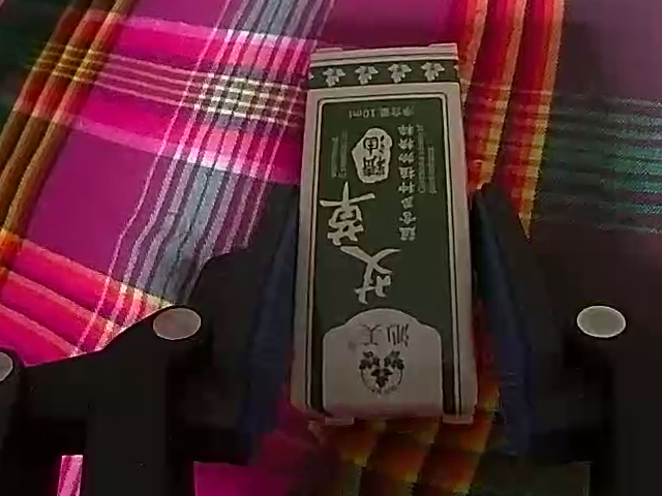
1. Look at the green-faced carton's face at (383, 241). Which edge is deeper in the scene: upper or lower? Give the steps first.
Normal (right, down, forward): [-0.14, -0.28, -0.95]
Result: the upper edge
